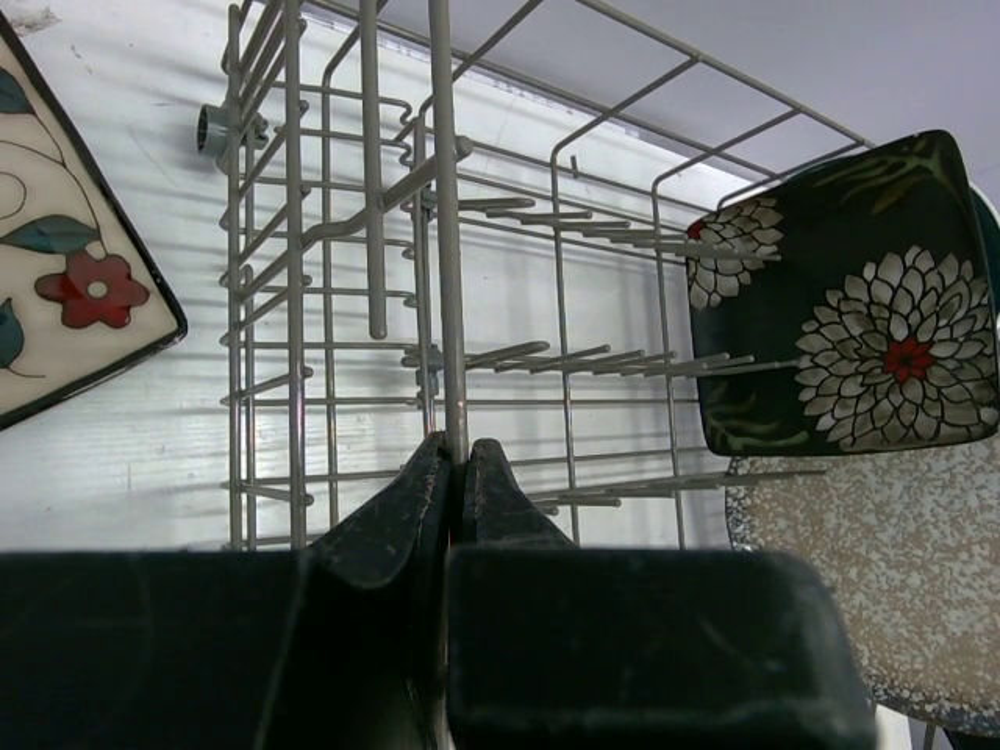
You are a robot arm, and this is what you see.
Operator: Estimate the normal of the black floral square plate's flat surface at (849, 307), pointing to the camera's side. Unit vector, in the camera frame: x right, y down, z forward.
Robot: x=-0.76, y=-0.01, z=-0.65
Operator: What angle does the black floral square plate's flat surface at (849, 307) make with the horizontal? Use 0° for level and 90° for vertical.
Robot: 86 degrees.
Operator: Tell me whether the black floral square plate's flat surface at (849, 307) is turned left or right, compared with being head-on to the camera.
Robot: Left.
